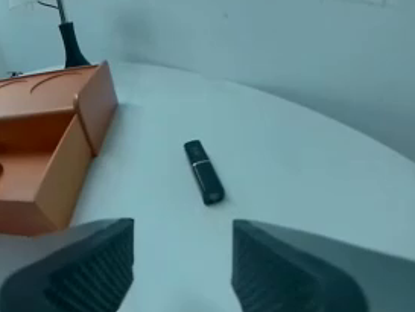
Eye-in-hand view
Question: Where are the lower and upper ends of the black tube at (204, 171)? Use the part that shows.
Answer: (217, 203) and (191, 140)

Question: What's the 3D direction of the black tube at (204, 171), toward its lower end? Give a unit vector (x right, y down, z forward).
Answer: (0.33, 0.69, -0.65)

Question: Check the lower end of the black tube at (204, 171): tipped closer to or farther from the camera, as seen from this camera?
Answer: Closer.

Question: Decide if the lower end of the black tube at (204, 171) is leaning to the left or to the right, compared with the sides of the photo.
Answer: Right.

